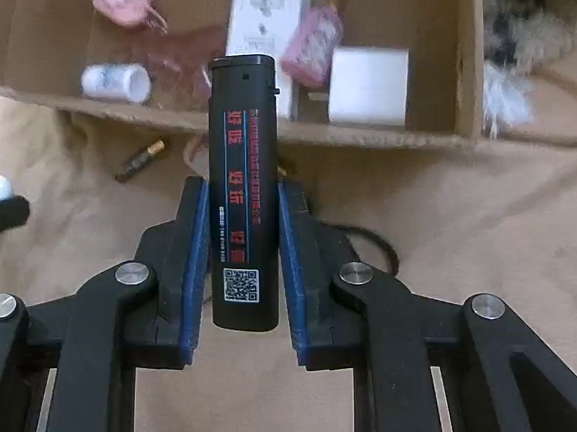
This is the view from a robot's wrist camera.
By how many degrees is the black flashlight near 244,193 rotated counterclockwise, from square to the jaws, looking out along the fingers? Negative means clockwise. 0
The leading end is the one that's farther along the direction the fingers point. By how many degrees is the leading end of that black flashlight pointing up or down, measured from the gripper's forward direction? 62° up
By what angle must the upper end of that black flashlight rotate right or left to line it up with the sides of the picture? turn it 1° left
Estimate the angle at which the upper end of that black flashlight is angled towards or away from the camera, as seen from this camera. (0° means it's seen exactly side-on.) 1° towards the camera
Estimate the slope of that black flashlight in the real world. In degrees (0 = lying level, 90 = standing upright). 11°
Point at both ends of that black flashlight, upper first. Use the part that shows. 245,55 and 242,331
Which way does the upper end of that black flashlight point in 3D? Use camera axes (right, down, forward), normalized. [0.00, -1.00, -0.07]
